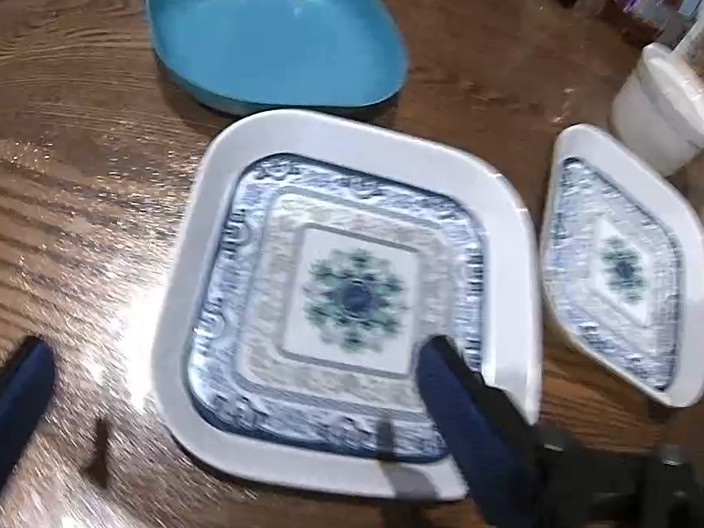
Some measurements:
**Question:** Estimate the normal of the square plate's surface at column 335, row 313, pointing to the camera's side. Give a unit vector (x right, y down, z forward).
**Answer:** x=0.30, y=-0.40, z=-0.87

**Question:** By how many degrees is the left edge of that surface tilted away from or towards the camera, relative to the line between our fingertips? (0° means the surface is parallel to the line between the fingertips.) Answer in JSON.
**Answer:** {"direction": "towards", "degrees": 5}

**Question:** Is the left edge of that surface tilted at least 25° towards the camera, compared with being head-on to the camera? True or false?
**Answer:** False

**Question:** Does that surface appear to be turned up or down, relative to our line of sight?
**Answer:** Up

